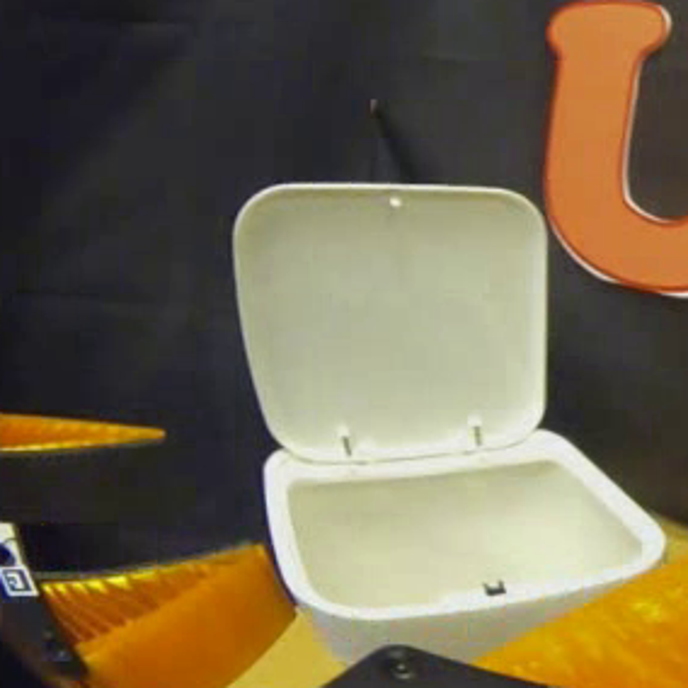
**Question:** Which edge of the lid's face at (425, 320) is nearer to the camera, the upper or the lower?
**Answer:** Upper.

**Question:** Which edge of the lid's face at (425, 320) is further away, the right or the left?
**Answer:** Right.

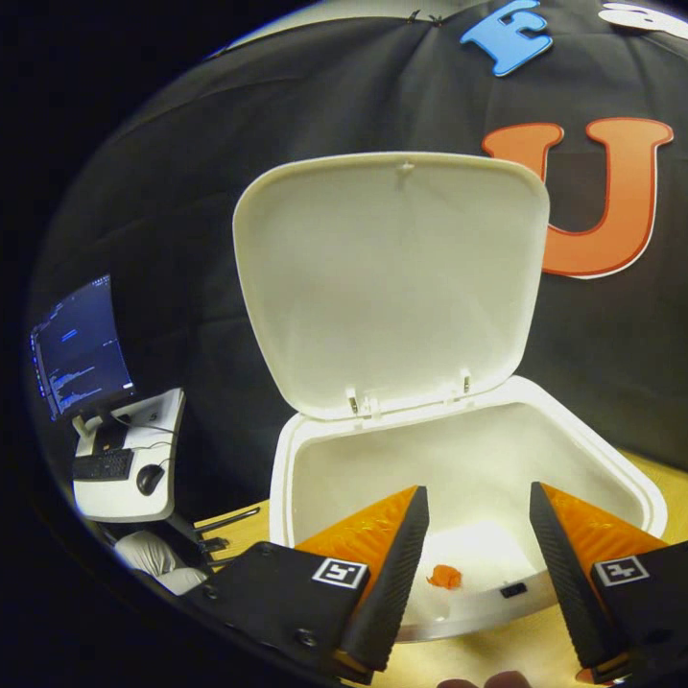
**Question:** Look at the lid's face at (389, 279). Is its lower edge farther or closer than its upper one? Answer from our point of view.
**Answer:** Farther.

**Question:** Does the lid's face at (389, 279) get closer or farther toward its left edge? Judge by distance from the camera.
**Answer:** Closer.

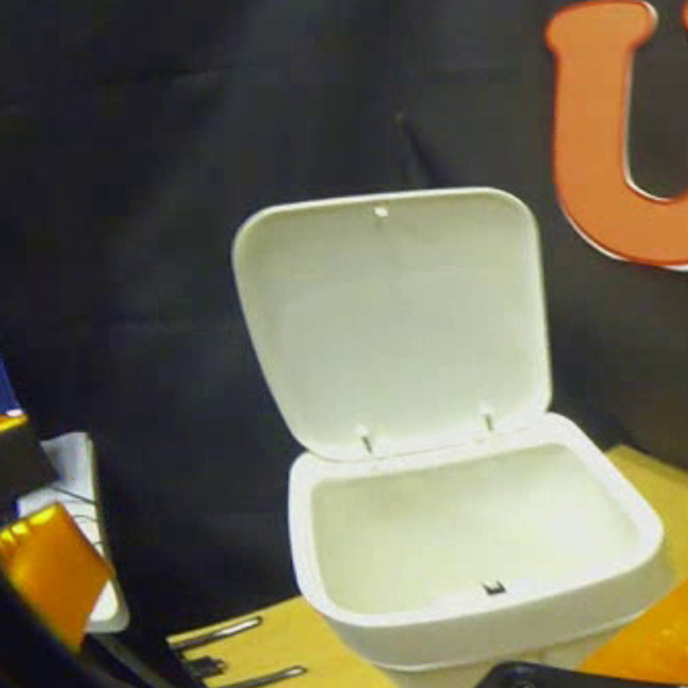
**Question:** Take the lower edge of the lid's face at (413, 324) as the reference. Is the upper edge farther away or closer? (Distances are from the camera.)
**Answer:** Closer.

